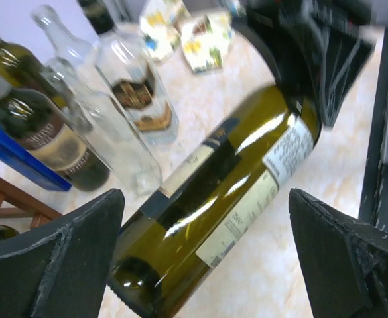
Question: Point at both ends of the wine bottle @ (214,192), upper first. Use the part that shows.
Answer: (299,89) and (124,302)

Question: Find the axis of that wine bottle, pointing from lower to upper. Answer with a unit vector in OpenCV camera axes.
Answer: (0.64, -0.73, 0.24)

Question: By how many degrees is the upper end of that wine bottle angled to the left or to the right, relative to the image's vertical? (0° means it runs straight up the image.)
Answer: right by 39°

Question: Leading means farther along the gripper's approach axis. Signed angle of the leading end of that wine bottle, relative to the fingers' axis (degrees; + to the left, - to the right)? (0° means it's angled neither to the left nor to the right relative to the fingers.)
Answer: -41

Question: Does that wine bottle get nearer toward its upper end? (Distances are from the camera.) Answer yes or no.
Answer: no

